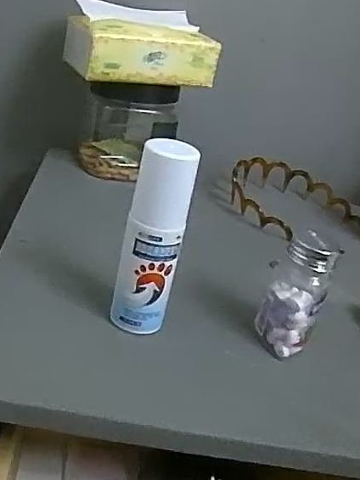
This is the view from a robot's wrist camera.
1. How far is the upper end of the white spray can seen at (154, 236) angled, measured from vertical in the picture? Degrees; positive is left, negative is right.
-11
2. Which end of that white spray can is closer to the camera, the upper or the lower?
the upper end
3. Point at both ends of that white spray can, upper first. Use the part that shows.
(174, 138) and (134, 334)
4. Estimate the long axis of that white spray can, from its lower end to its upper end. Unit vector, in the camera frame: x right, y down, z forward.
x=0.20, y=-0.90, z=-0.39
